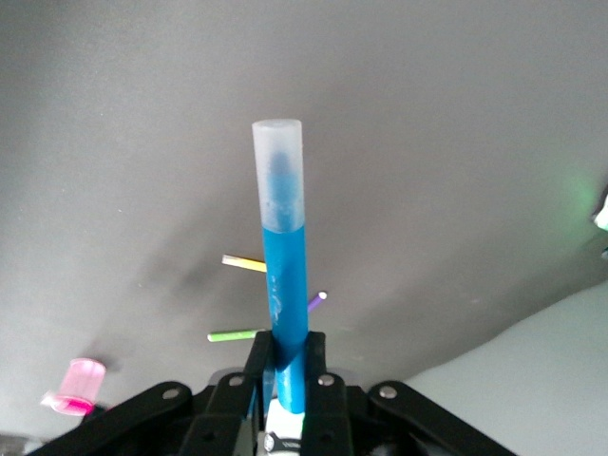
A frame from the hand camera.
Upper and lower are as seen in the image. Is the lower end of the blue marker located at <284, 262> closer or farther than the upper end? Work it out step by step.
Ends: lower <295, 413>; upper <274, 119>
Axis, upper to lower (right, down, forward): [0.04, 0.89, 0.45]
Result: farther
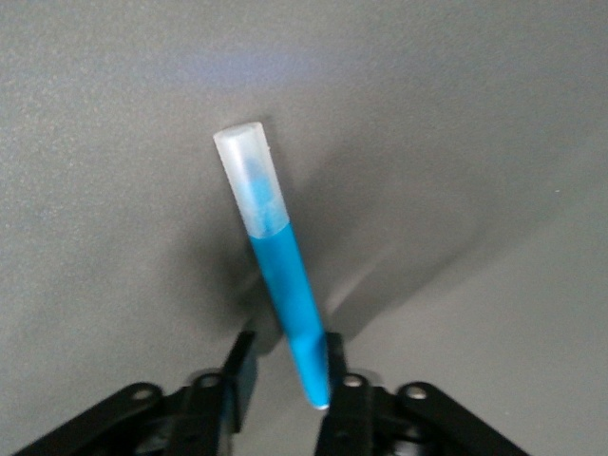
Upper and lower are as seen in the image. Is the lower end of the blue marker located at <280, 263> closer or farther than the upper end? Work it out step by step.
Ends: lower <328, 406>; upper <235, 126>
Axis, upper to lower (right, down, forward): [0.24, 0.86, 0.46]
Result: farther
